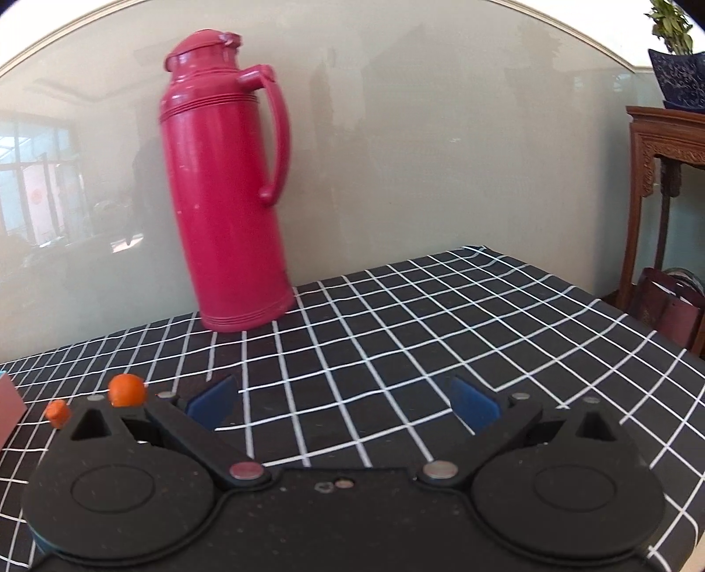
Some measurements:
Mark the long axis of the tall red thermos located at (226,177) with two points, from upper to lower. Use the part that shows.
(215,27) and (254,328)
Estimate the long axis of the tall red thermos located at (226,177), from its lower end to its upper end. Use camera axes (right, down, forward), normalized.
x=-0.10, y=-0.94, z=-0.32
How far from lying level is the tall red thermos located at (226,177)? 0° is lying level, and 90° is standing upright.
86 degrees
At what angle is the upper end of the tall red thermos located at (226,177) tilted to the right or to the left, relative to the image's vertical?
8 degrees to the left
